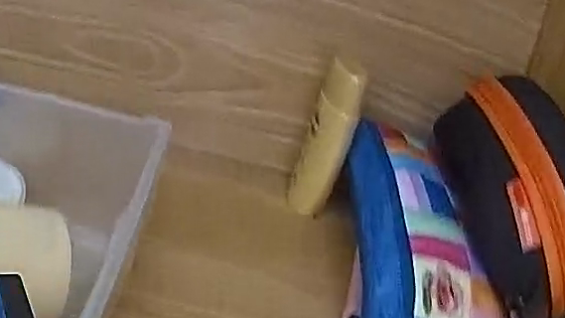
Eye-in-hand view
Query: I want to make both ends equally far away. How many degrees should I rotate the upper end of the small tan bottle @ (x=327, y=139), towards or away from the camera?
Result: turn it away from the camera by 26 degrees
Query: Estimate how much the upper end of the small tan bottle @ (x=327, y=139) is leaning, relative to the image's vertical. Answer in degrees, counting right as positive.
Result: 20
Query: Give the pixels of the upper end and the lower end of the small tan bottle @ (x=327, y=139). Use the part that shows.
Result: (x=353, y=62) and (x=298, y=214)
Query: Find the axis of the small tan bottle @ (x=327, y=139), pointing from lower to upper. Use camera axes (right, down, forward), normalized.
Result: (0.31, -0.82, -0.48)
